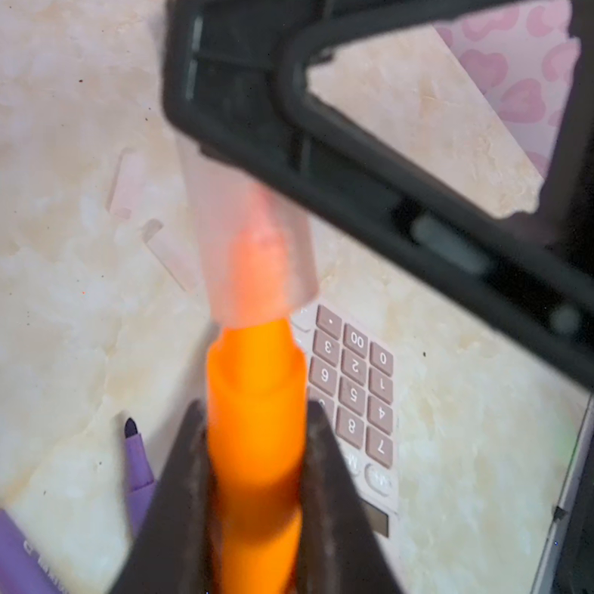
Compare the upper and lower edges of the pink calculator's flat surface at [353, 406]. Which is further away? the upper edge
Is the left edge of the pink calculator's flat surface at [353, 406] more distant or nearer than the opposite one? nearer
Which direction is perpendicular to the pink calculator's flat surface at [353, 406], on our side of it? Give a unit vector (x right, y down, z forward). x=0.62, y=-0.39, z=-0.68
